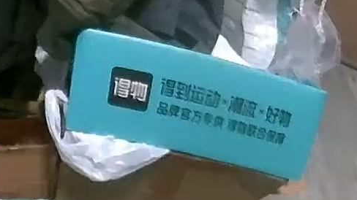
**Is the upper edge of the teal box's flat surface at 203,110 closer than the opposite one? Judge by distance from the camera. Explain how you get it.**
Normal (right, down, forward): [0.15, 0.33, -0.93]
Result: Yes

